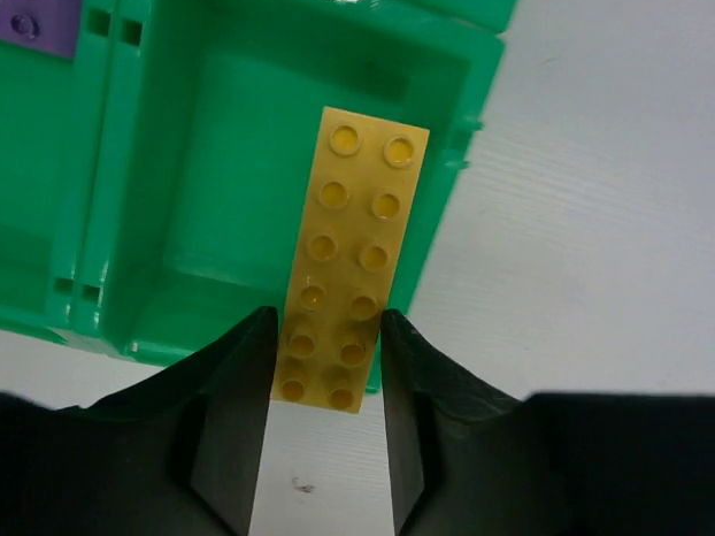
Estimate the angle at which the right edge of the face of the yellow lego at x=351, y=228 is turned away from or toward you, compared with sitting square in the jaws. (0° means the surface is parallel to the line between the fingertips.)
1 degree away
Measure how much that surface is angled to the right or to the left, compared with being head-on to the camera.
1 degree right
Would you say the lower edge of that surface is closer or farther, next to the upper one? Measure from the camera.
farther
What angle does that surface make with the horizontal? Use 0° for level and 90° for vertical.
7 degrees
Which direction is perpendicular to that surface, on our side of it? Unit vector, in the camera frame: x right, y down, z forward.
(0.04, 0.29, -0.96)
